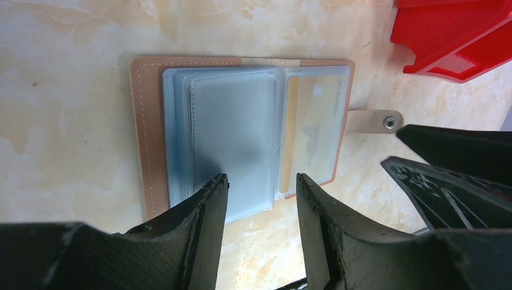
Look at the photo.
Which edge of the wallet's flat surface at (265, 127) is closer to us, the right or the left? the left edge
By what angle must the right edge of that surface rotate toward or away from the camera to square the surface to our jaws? turn it toward the camera by 36 degrees
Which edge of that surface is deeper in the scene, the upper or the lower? the lower edge
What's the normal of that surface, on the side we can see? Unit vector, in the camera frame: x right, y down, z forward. (0.57, 0.31, -0.76)
